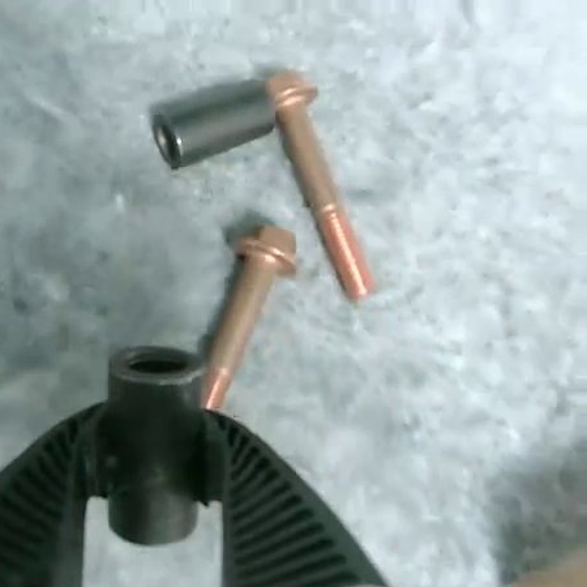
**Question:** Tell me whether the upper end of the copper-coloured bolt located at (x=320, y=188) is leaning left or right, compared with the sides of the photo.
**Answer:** left

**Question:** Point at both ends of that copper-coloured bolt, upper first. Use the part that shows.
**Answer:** (x=277, y=73) and (x=361, y=297)

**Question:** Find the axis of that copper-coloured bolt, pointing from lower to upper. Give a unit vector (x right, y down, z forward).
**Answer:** [-0.34, -0.94, 0.06]

